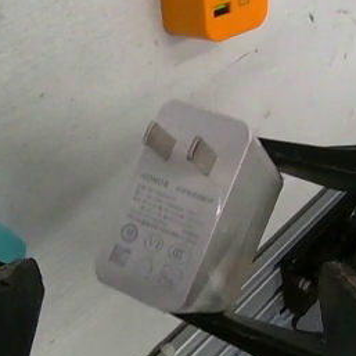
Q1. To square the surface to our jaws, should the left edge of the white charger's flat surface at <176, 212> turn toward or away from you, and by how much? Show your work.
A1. Normal (right, down, forward): (-0.23, -0.29, -0.93)
Line between the fingertips: (1.00, 0.00, -0.05)
Result: turn it 11 degrees toward me

